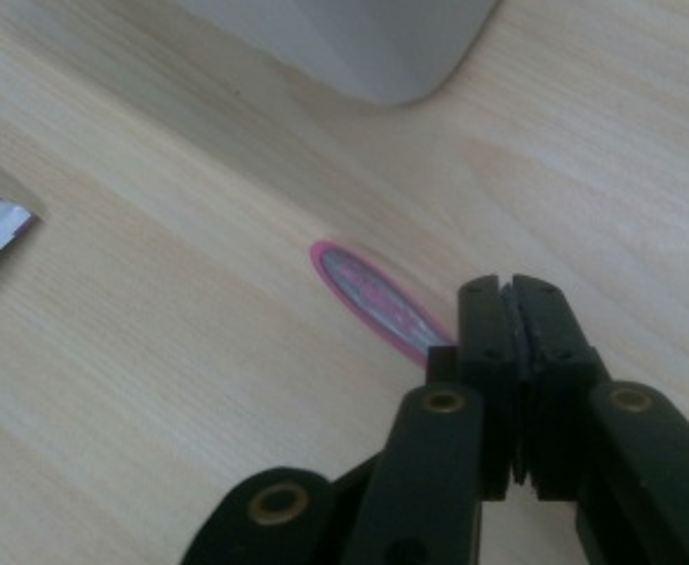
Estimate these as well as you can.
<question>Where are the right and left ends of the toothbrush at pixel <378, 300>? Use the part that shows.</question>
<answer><440, 354> and <314, 245></answer>
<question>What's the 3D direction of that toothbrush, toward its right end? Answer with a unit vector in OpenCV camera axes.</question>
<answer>x=0.73, y=0.65, z=-0.21</answer>
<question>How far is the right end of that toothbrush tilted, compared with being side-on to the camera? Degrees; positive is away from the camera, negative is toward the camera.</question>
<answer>-8</answer>
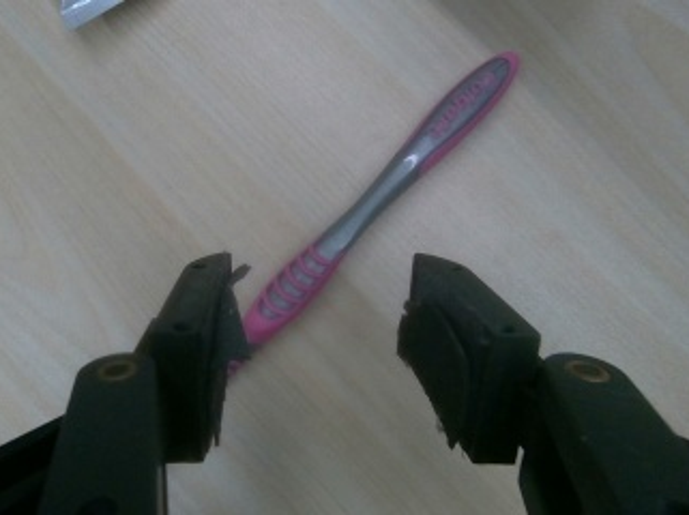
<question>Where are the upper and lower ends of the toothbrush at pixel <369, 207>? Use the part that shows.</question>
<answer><514, 53> and <245, 338></answer>
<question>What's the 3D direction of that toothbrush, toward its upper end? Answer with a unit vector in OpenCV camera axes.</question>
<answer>x=0.68, y=-0.73, z=0.11</answer>
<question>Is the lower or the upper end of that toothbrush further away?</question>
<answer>upper</answer>
